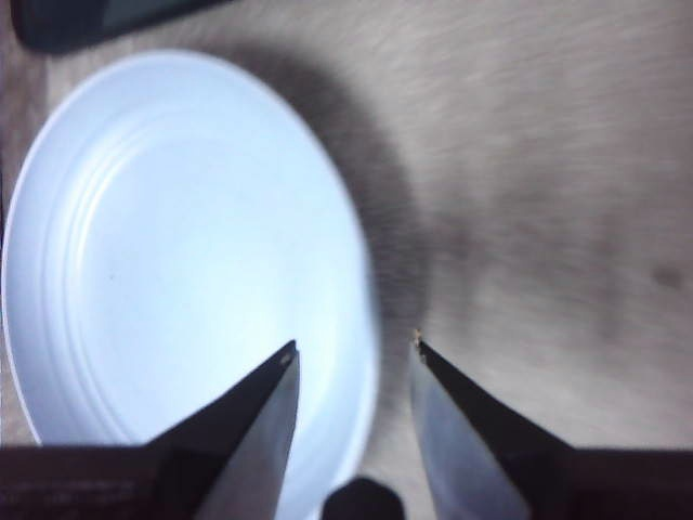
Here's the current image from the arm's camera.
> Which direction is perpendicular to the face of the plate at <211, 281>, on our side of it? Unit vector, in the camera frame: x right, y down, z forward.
x=-0.44, y=0.05, z=-0.90
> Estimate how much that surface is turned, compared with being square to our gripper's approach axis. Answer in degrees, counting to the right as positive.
-27
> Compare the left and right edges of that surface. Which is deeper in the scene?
the left edge
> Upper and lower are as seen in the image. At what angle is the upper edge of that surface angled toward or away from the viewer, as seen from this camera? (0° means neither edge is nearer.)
6° toward the viewer
